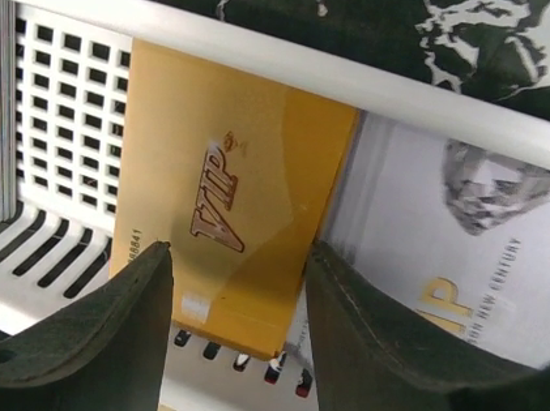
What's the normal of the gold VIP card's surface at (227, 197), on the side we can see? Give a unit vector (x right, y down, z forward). [-0.28, 0.46, -0.84]
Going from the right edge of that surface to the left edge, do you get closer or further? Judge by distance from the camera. further
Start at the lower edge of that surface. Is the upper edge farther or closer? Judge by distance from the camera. closer
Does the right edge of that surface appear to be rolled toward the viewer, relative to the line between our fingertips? yes
